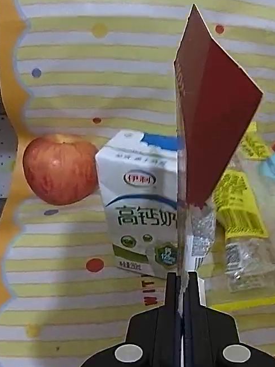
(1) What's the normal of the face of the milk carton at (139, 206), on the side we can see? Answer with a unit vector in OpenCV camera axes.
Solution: [-0.30, 0.62, -0.72]
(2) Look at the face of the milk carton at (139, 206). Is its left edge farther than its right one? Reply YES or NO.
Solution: YES
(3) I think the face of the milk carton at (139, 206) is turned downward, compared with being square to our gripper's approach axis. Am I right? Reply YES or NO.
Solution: YES
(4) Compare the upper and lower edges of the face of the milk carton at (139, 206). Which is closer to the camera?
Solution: Upper
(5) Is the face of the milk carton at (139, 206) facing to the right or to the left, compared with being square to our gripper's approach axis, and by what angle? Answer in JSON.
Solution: {"direction": "left", "degrees": 14}
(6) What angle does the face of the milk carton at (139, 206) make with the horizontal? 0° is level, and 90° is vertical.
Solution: 86 deg
